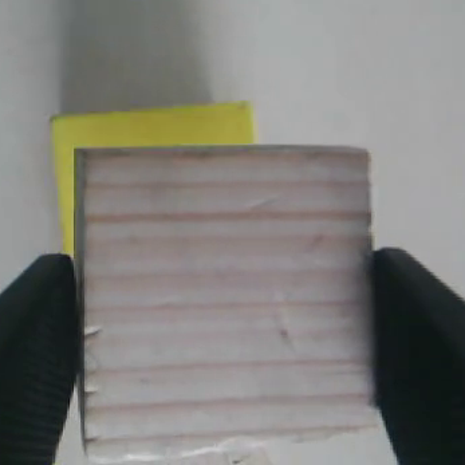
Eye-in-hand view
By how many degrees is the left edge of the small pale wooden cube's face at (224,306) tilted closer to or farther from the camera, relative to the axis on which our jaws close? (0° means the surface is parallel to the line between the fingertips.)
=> Closer by 10 deg
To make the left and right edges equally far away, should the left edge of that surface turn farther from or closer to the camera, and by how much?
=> Turn it farther from the camera by 12 deg
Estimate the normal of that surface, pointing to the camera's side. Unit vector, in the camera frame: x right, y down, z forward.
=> x=0.22, y=0.06, z=-0.97
